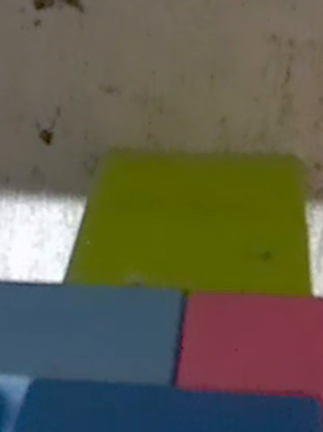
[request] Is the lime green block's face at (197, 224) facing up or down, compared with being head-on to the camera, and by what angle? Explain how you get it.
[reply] Normal (right, down, forward): (0.00, -0.84, -0.54)
Result: Up by 57°
